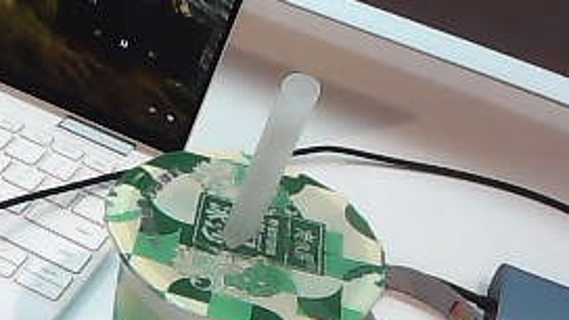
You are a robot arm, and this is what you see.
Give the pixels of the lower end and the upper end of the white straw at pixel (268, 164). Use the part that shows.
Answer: (232, 249) and (306, 75)
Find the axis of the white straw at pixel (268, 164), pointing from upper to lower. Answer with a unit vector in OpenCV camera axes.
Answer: x=-0.28, y=0.68, z=0.68
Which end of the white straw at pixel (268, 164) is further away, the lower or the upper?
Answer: lower
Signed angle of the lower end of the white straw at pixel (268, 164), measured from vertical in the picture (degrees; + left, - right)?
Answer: 23
